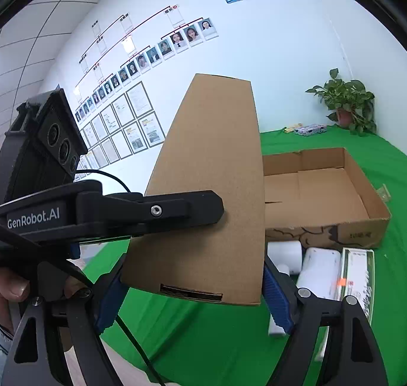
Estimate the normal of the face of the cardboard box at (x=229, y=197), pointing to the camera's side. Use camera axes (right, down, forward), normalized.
x=0.04, y=-0.53, z=-0.85
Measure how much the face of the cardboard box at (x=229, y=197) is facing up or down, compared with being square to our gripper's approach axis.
42° up
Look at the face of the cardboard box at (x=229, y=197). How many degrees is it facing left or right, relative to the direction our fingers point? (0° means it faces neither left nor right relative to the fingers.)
1° left
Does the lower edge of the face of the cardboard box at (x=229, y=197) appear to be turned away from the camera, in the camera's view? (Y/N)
N
